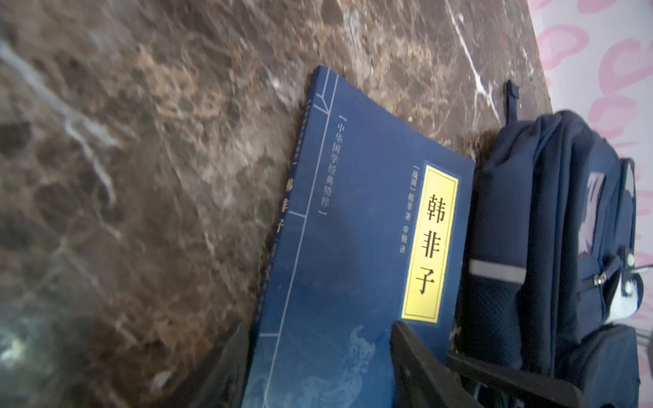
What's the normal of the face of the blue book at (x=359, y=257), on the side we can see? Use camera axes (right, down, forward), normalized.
(0.50, -0.01, -0.86)
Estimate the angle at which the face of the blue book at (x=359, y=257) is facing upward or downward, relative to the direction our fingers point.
27 deg up
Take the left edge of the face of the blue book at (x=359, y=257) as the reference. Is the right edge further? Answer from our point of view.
yes
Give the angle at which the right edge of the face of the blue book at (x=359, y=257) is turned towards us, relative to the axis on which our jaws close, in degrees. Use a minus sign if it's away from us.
-27
